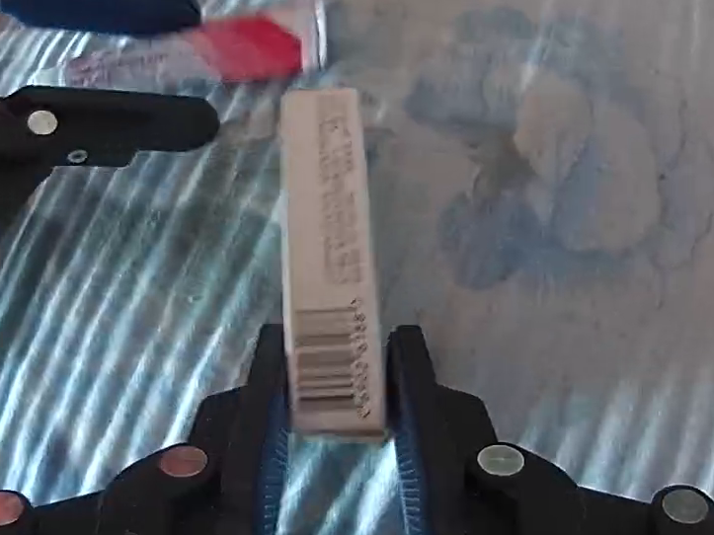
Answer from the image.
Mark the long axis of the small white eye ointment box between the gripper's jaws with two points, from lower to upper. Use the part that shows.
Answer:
342,444 and 319,87
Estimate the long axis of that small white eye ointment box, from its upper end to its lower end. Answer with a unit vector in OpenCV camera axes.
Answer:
(0.08, 0.93, -0.37)
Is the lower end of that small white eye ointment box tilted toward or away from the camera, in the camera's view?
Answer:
toward the camera
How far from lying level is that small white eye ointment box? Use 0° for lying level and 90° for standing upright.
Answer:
3 degrees
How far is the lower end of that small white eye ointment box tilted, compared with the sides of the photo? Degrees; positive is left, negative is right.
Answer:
-4
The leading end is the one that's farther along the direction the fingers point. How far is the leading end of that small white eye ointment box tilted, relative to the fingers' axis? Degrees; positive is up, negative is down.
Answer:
45
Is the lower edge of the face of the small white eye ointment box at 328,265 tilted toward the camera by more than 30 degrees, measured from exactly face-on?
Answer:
no
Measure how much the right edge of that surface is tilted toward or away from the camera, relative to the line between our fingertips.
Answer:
6 degrees toward the camera
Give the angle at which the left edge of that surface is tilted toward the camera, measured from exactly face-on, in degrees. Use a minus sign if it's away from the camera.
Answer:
-7
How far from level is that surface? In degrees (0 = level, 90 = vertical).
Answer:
8 degrees
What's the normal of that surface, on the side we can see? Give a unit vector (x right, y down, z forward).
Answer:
(-0.08, -0.37, -0.93)
